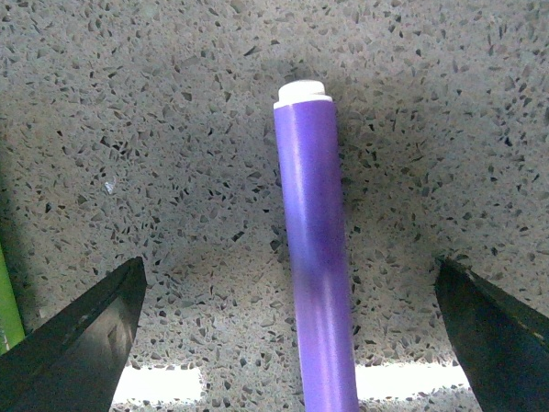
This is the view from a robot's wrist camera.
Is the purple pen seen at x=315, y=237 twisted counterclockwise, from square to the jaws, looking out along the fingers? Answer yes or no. Yes
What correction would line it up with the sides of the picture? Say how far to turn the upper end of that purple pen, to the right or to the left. Turn it 5 degrees to the right
